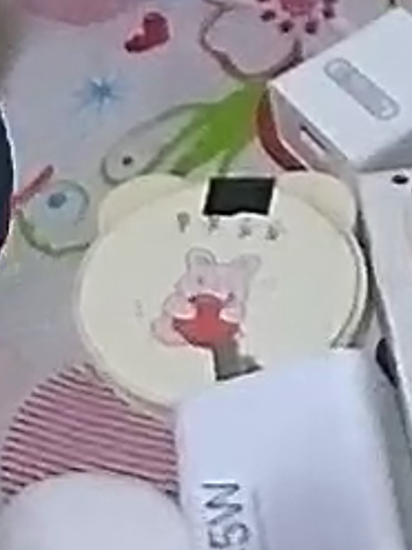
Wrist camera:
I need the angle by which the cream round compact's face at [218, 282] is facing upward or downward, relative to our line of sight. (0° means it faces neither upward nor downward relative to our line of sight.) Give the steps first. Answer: Normal (right, down, forward): (-0.18, -0.62, -0.76)
Result: upward by 39°
